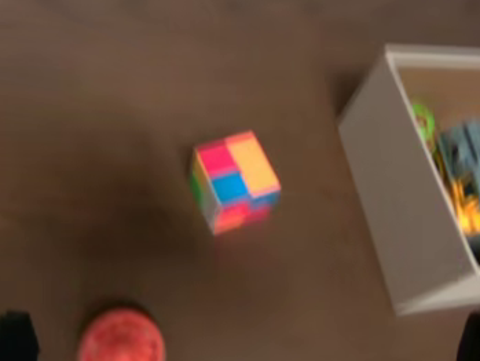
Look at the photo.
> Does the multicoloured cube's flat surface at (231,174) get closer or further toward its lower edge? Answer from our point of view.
closer
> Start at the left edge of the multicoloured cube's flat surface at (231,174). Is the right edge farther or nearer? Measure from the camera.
farther
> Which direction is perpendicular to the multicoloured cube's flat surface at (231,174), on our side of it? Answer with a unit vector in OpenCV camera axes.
[0.22, -0.47, -0.85]
